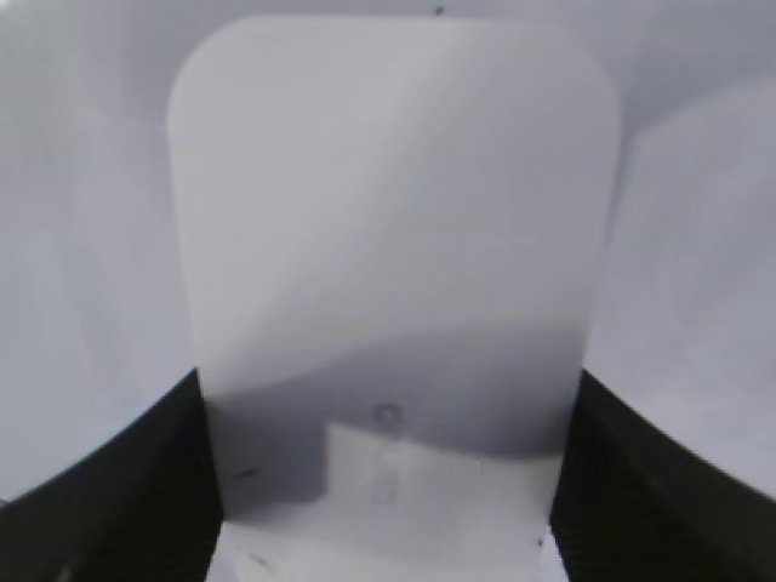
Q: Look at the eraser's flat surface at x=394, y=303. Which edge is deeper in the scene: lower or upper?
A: lower
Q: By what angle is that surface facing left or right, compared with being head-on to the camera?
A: 2° left
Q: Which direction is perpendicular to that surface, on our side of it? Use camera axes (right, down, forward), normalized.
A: [-0.04, 0.37, -0.93]
